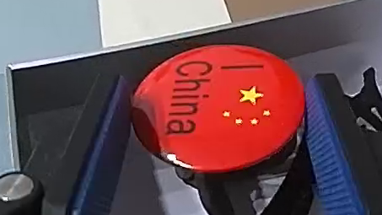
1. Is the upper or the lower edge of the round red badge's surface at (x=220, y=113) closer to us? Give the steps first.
Normal (right, down, forward): (-0.11, -0.59, -0.80)
Result: the lower edge
